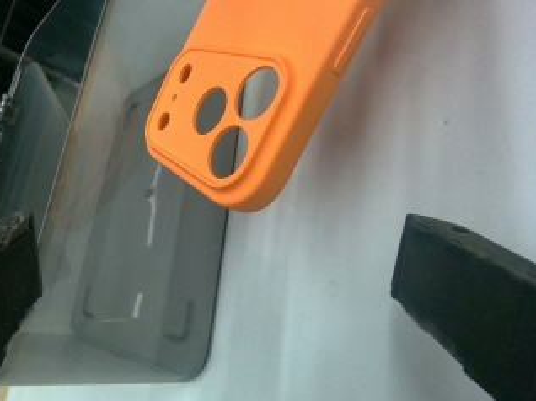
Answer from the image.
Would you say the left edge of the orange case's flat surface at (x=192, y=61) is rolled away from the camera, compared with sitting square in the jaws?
yes

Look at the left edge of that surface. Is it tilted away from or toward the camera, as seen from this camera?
away from the camera

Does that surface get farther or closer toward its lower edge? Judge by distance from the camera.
closer

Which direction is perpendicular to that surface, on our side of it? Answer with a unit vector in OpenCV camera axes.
x=-0.56, y=-0.27, z=-0.78

